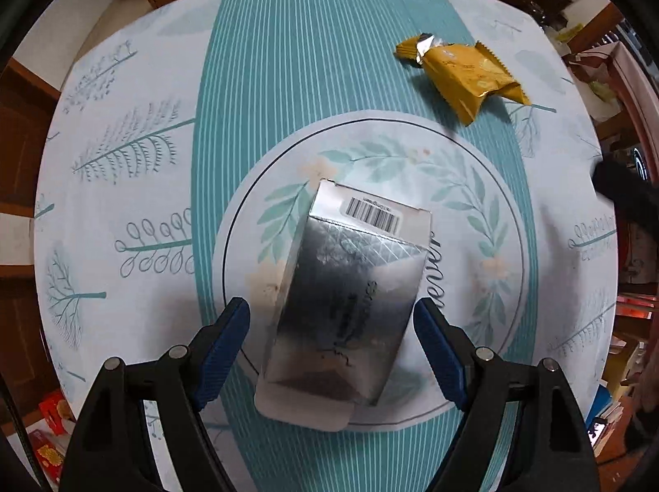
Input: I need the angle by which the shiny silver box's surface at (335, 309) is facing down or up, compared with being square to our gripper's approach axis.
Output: Up by 18 degrees
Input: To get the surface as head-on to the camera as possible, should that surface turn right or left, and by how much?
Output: Turn it left by 3 degrees
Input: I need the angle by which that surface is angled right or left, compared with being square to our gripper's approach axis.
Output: Right by 1 degree
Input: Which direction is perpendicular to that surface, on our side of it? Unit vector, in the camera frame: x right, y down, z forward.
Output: x=0.03, y=-0.01, z=-1.00
